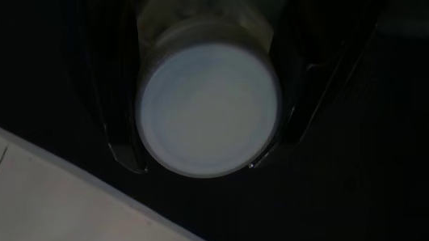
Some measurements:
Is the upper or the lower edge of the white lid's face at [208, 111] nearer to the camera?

Upper.

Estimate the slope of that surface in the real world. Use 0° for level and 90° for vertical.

26 deg.

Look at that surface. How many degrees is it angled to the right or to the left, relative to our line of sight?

6 deg right.

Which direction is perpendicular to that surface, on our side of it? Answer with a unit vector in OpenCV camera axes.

x=0.11, y=0.40, z=-0.91

